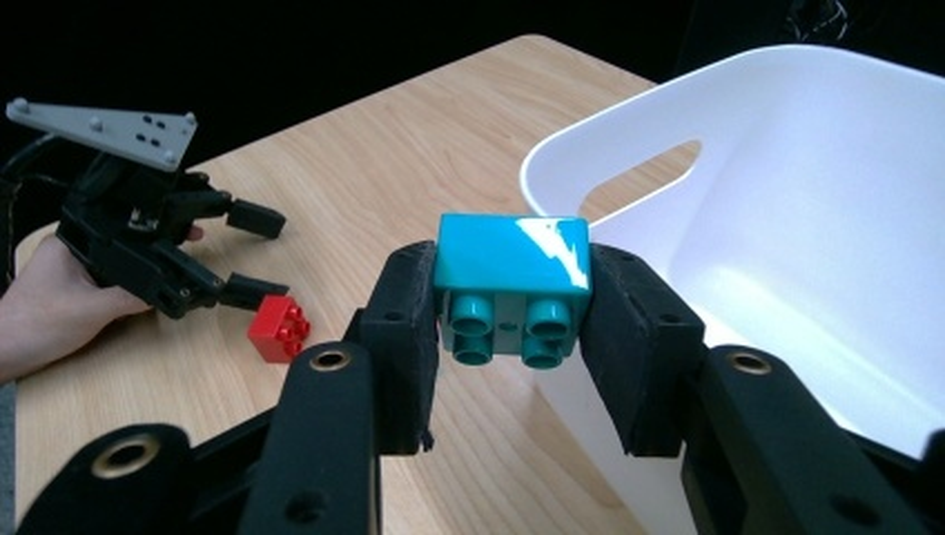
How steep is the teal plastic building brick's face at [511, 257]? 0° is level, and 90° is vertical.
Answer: 13 degrees
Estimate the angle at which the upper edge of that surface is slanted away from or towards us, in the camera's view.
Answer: 34 degrees away
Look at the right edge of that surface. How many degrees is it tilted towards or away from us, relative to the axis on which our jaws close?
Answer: 0 degrees
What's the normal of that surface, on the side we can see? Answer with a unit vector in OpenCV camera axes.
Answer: [0.01, -0.53, -0.85]
